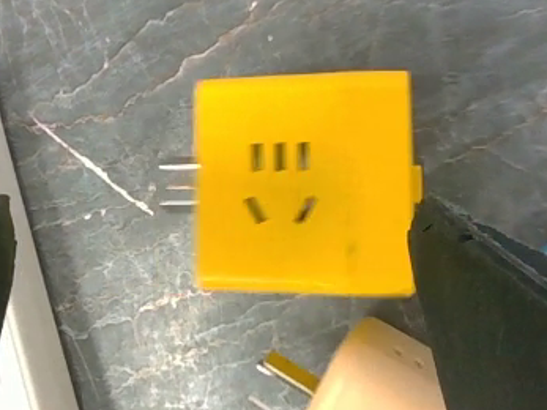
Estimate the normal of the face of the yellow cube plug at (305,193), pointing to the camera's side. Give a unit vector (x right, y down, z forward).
[-0.26, 0.02, -0.97]

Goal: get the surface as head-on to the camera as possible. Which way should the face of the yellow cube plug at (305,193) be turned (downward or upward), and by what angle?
0 deg

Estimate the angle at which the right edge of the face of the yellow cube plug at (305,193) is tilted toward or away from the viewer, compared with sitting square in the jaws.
Toward by 19 deg

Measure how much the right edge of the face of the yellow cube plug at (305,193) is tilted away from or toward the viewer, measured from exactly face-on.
Toward by 12 deg

